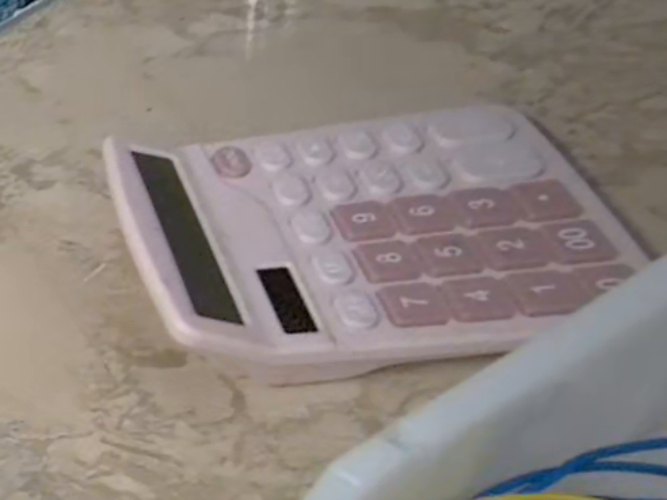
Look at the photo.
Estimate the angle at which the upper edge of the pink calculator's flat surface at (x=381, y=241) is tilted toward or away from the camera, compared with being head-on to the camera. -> 48 degrees away
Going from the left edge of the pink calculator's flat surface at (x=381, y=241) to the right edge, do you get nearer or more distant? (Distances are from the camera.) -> More distant
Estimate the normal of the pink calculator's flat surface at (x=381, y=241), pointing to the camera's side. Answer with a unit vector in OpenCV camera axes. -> [0.21, -0.73, -0.65]
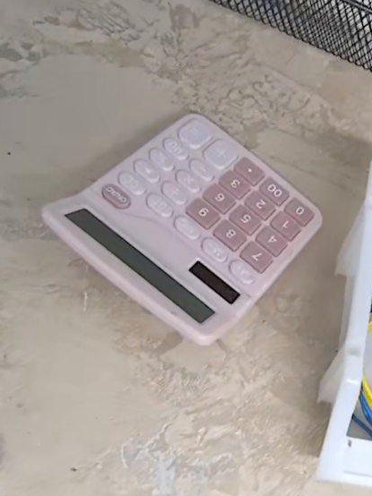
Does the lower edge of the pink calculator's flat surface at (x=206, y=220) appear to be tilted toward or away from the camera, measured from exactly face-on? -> Toward
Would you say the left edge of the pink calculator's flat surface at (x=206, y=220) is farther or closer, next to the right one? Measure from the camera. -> Closer
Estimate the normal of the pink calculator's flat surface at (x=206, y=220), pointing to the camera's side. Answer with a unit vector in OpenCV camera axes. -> [0.12, -0.59, -0.80]
